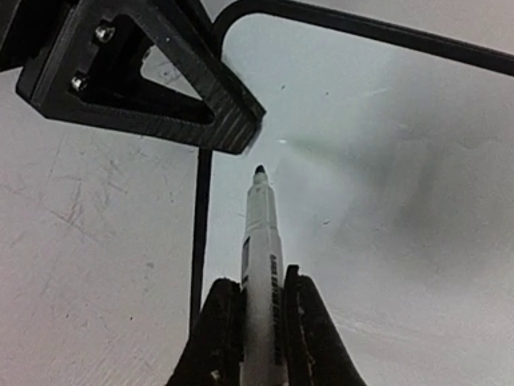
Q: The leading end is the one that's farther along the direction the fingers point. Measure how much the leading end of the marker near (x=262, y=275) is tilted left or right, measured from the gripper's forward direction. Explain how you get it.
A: Ends: upper (x=261, y=166); lower (x=264, y=385)
Axis, lower to upper (right, down, forward): (0.00, -0.47, 0.88)
Fingers: (0.00, -0.67, 0.74)
Result: 0°
